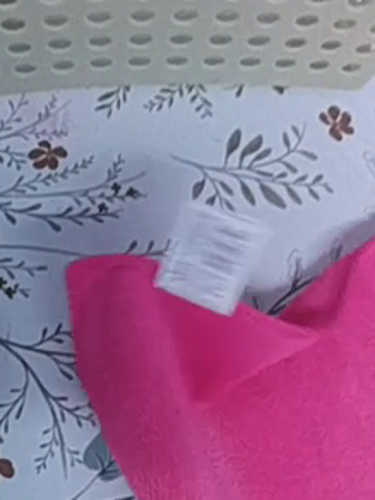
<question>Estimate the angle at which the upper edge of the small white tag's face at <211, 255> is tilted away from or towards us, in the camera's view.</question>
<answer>Away from us by 17 degrees.</answer>
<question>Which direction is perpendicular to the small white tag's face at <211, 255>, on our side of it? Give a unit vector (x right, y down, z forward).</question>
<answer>x=0.13, y=-0.30, z=-0.94</answer>
